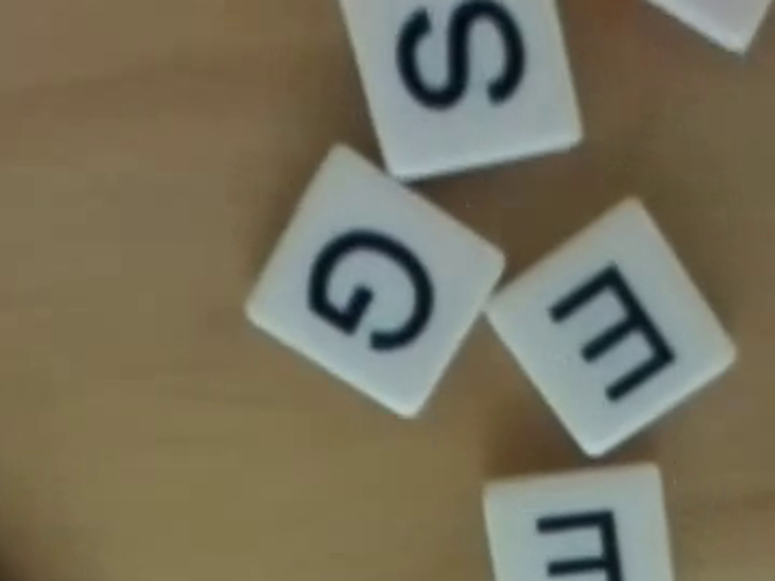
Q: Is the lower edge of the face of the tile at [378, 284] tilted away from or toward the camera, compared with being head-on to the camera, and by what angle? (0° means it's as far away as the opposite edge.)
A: Away from the camera by 10 deg.
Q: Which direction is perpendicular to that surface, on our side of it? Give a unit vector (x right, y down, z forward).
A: [-0.08, 0.18, -0.98]
